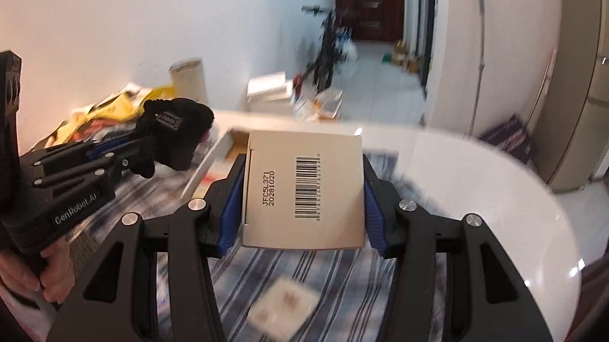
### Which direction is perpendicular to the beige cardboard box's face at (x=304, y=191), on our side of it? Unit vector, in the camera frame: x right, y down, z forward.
[0.07, -0.18, -0.98]

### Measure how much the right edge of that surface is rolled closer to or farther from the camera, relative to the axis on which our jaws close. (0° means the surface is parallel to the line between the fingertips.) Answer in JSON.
{"direction": "farther", "degrees": 2}

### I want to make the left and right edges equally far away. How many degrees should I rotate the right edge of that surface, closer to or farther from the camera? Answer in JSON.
{"turn": "closer", "degrees": 4}

